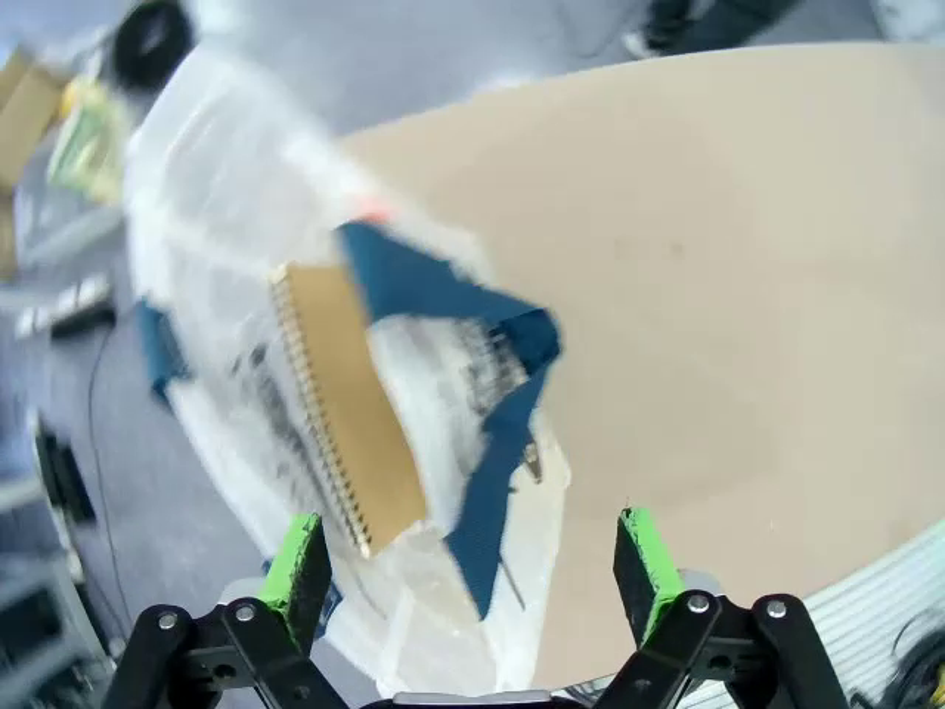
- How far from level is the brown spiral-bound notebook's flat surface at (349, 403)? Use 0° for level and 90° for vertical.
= 68°
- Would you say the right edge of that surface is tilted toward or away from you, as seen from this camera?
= away
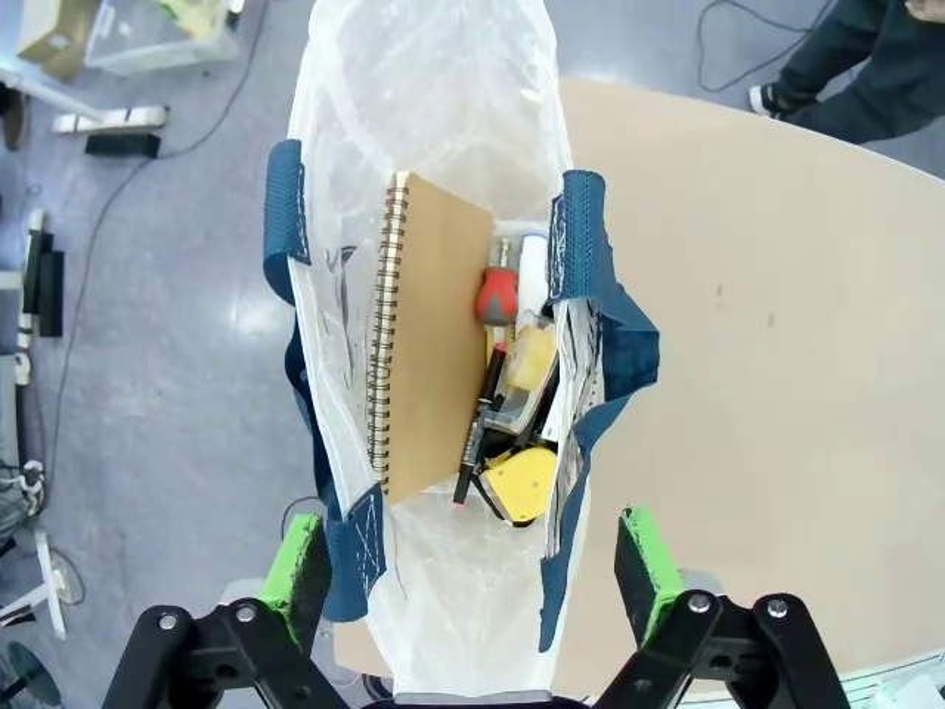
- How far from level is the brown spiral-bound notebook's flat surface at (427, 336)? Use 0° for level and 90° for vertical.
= 71°
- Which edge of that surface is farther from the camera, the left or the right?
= right
